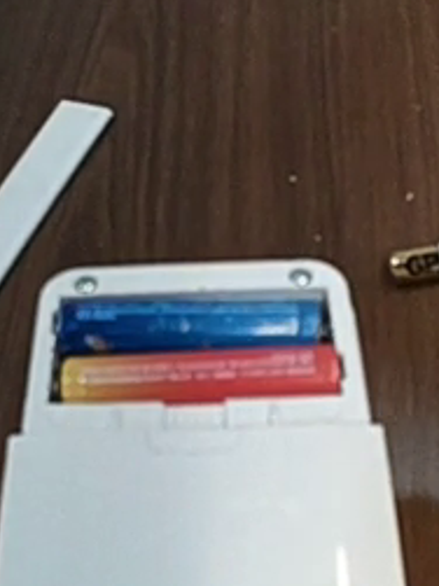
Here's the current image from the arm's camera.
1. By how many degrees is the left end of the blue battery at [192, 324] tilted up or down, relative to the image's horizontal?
Down by 2 deg.
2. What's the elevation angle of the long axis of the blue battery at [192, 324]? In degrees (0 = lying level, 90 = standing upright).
19 deg.
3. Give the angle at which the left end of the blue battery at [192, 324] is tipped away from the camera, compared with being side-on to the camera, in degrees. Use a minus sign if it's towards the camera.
-1
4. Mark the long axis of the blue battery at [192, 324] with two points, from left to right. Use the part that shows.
[58, 328] and [325, 321]
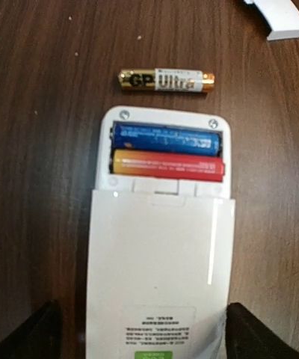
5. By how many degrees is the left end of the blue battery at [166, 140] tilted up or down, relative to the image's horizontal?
Up by 5 deg.
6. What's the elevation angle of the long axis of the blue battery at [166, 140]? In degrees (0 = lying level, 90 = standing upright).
1 deg.
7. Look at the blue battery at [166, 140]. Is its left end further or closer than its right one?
Closer.
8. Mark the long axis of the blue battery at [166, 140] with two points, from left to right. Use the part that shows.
[111, 135] and [220, 146]
